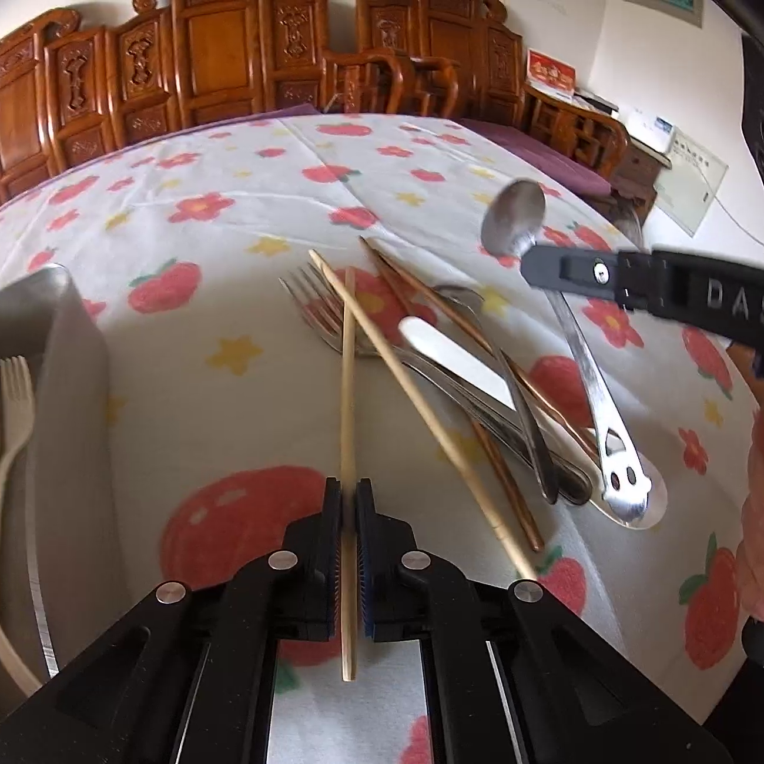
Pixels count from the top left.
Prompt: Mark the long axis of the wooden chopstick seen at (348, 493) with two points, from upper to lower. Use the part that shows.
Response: (347, 303) and (349, 681)

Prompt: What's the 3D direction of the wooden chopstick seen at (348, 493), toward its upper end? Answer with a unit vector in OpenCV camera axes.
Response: (-0.06, -0.82, 0.58)

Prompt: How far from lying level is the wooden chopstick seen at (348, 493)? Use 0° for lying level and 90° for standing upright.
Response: 1 deg

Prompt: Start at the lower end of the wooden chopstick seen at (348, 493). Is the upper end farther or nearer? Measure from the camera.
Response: farther

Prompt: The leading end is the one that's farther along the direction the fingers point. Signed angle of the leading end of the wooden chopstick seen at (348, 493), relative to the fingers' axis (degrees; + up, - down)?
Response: 42

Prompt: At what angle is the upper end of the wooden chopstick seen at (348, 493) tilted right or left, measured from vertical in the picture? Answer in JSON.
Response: {"direction": "none", "degrees": 0}

